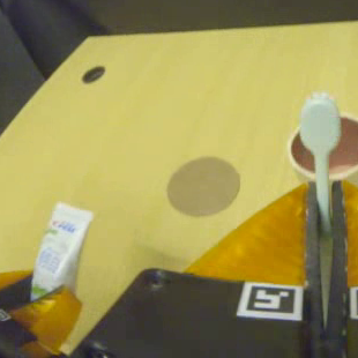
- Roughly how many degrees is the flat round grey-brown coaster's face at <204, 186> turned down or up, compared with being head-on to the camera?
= 33 degrees up
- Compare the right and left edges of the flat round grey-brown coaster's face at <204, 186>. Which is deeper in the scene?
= left
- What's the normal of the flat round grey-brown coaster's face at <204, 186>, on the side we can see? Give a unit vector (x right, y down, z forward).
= (-0.42, -0.53, -0.74)
